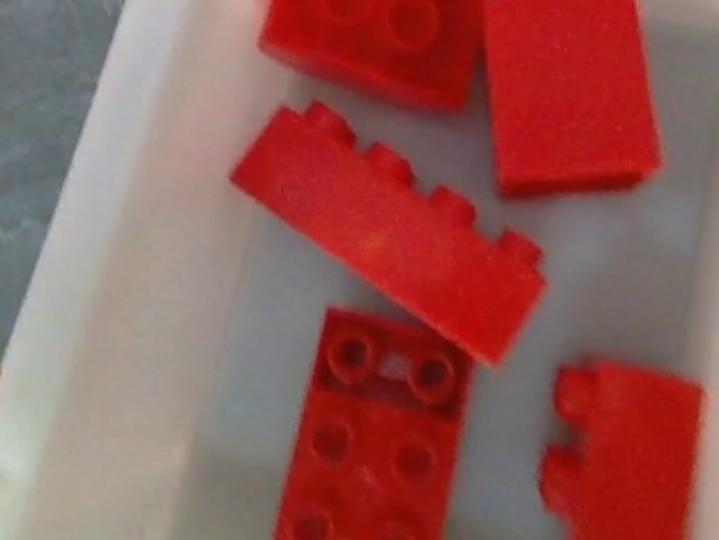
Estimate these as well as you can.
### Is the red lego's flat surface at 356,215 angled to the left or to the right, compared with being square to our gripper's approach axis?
Left

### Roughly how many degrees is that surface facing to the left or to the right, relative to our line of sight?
Left by 9°

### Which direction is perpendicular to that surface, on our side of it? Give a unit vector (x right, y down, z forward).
x=-0.15, y=-0.06, z=-0.99

